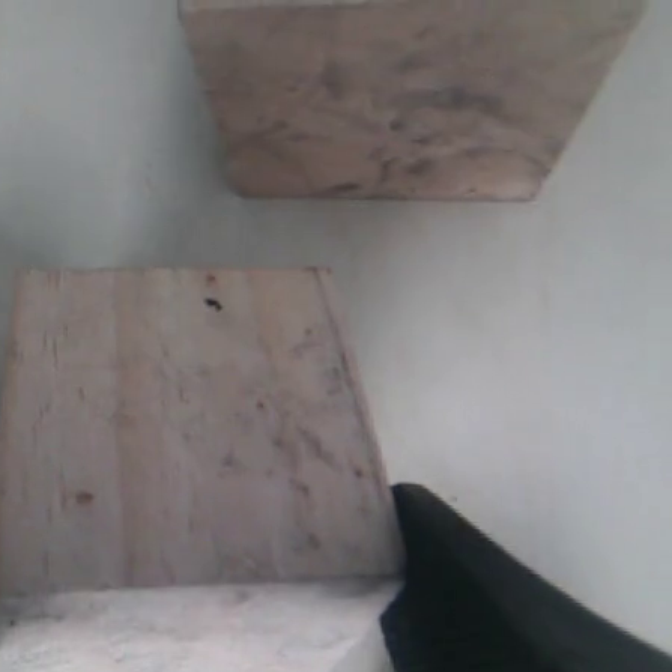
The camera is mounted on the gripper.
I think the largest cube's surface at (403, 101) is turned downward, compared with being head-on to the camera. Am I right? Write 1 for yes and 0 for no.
1
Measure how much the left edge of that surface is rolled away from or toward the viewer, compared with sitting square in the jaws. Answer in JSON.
{"direction": "away", "degrees": 6}
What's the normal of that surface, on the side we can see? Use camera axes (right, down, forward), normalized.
[-0.06, 0.96, -0.26]
